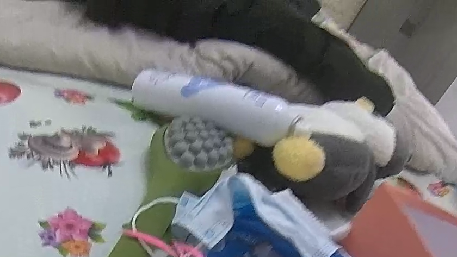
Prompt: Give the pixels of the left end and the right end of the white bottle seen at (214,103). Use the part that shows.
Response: (132,85) and (295,128)

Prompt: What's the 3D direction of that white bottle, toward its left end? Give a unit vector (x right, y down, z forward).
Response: [-0.86, -0.28, 0.42]

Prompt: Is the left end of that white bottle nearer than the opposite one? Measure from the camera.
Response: no

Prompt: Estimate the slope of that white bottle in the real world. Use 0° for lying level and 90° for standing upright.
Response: 19°

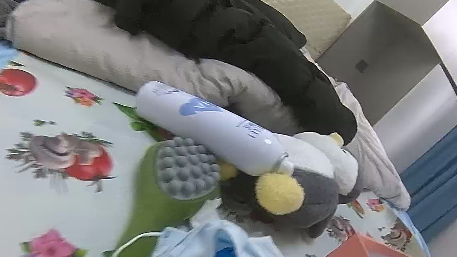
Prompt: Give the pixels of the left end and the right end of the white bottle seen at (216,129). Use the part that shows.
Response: (138,91) and (291,173)

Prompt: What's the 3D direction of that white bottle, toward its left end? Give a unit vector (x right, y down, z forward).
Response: [-0.82, -0.45, 0.35]

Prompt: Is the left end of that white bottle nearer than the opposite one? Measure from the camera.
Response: no

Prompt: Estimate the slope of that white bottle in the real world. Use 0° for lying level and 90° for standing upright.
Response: 17°

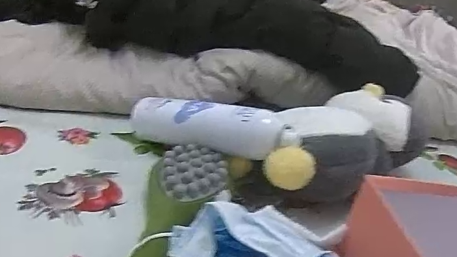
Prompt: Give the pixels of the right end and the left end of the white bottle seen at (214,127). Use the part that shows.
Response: (298,141) and (131,115)

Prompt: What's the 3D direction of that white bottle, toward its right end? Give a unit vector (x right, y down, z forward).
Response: [0.84, 0.15, -0.53]

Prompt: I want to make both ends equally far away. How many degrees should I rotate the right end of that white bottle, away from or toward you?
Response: turn it 34° away from me

